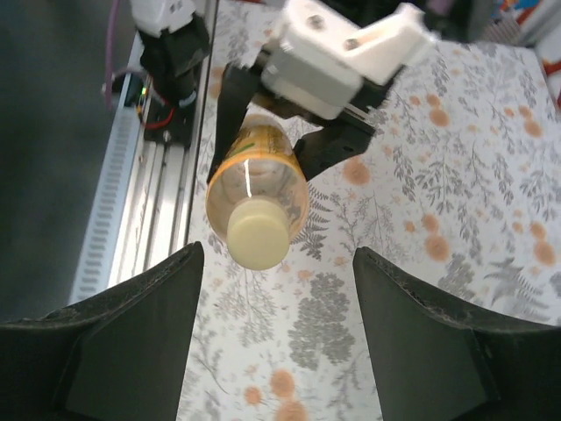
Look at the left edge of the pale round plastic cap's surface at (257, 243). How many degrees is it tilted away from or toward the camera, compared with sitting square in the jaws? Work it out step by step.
Normal (right, down, forward): x=0.07, y=0.38, z=-0.92
Line between the fingertips: x=1.00, y=0.00, z=-0.01
Result: Toward by 5 degrees.
